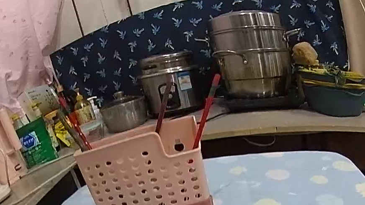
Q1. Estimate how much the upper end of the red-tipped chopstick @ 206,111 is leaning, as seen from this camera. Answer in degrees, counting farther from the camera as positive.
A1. 7

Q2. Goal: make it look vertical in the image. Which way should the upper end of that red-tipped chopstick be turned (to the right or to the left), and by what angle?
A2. Turn it to the left by 18 deg.

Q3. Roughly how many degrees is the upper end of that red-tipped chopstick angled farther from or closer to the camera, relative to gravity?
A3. Farther from the camera by 18 deg.

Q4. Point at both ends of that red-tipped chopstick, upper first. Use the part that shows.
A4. 218,73 and 194,149

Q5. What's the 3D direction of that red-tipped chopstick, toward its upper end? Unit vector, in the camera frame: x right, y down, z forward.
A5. (0.28, -0.95, 0.12)

